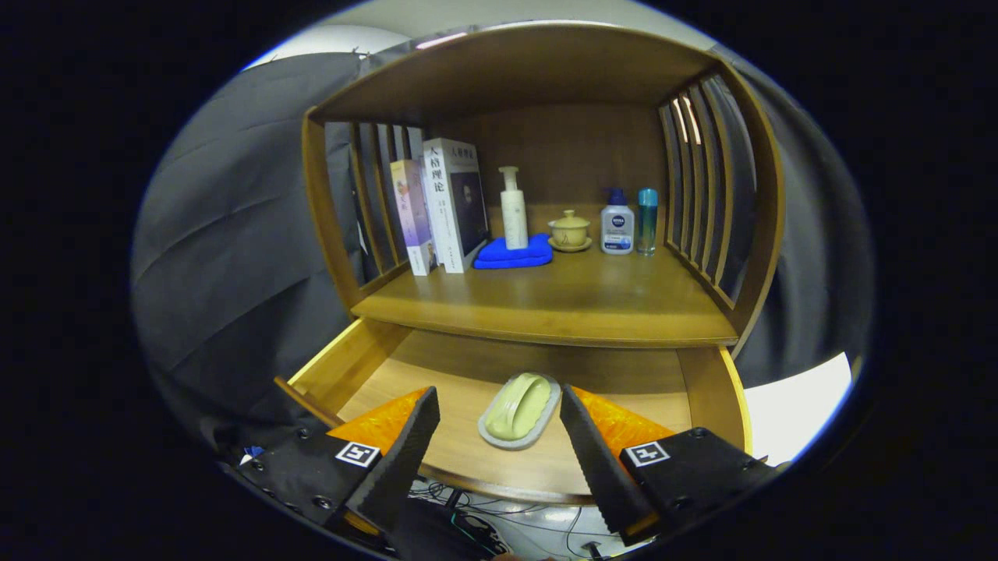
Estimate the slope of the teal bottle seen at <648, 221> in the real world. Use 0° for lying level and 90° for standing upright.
88 deg
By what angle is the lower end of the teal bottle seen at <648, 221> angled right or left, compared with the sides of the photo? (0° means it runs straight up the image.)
1 deg left
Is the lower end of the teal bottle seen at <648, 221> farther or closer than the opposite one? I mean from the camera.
Farther
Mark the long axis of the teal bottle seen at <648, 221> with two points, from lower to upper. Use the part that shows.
<646, 255> and <647, 188>
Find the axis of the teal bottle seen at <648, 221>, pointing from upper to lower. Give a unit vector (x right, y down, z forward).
(0.17, 0.88, 0.45)
